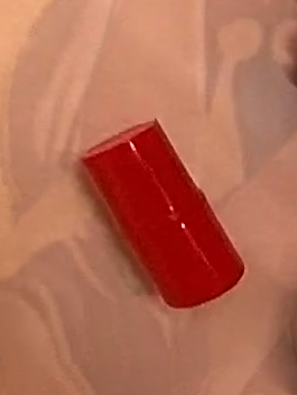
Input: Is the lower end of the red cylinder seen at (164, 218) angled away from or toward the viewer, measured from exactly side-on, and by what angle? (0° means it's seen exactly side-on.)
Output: Away from the viewer by 14 degrees.
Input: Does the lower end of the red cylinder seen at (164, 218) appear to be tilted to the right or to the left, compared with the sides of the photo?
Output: To the right.
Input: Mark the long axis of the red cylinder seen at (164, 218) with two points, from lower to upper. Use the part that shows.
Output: (211, 300) and (119, 134)
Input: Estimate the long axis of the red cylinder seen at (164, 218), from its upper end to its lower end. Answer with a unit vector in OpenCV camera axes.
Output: x=0.44, y=0.87, z=0.21
